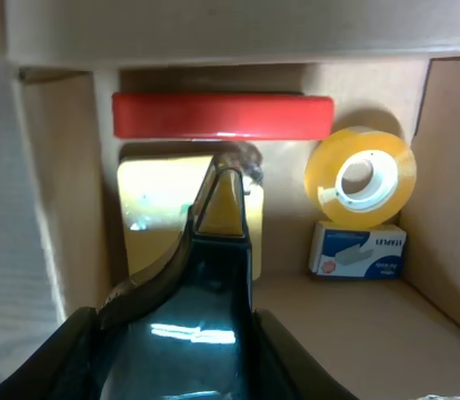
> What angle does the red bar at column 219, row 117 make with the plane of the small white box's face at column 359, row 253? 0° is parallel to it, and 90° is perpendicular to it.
6°
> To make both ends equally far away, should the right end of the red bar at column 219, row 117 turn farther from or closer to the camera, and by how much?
turn it 3° closer to the camera
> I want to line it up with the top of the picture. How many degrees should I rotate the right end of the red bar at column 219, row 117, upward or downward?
0°
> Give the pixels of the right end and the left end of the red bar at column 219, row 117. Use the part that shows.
column 333, row 117 and column 113, row 118
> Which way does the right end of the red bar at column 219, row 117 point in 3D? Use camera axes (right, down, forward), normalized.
(1.00, 0.01, 0.09)
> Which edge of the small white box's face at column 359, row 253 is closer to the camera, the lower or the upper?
the upper edge
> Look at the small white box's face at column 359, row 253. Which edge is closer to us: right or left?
the left edge
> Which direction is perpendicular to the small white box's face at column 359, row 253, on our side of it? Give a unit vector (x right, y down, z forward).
(0.19, 0.28, -0.94)
